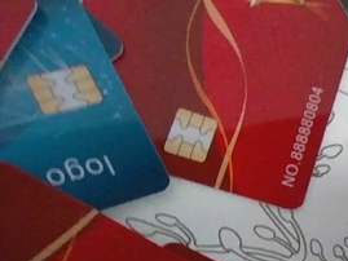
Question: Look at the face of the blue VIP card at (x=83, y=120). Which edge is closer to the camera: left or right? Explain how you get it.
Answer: Normal (right, down, forward): (-0.15, -0.38, -0.91)
Result: right

